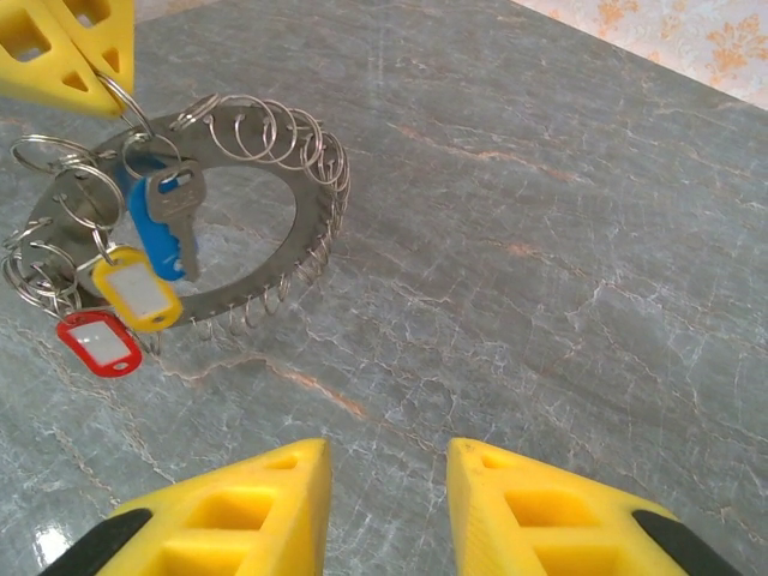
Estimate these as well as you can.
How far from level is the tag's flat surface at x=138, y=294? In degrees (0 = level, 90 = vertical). 85°
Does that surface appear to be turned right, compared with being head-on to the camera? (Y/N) Y
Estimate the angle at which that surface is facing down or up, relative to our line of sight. 40° down
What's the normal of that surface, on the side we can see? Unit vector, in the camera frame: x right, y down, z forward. (0.52, 0.63, -0.58)
